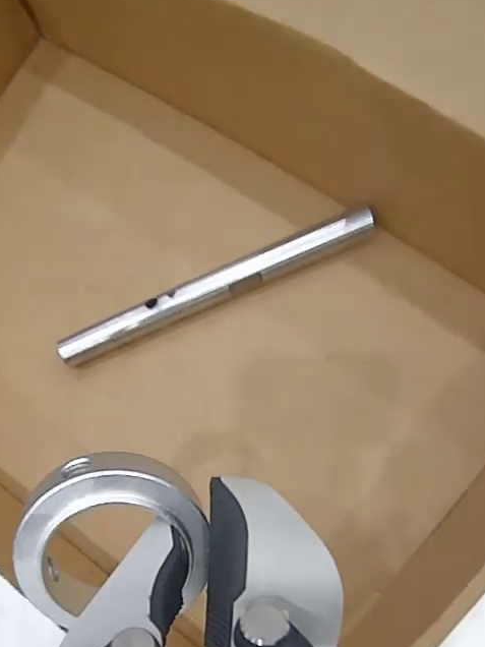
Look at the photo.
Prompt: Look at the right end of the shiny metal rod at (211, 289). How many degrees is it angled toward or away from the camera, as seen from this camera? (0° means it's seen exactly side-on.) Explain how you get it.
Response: Ends: right (373, 217); left (61, 358)
Axis, left to right (right, down, forward): (0.92, -0.38, -0.02)
Result: Toward by 3°.

